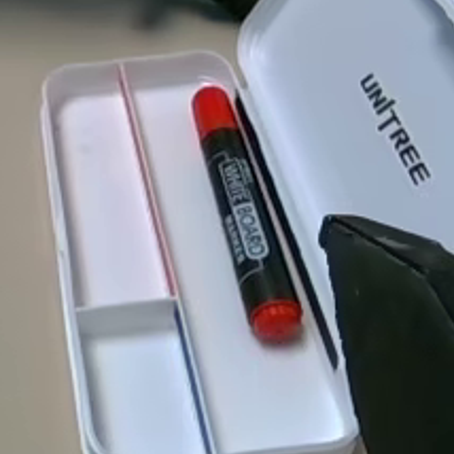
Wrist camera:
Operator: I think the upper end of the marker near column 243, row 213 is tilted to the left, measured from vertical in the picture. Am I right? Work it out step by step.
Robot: Ends: upper column 204, row 88; lower column 282, row 342
Result: yes
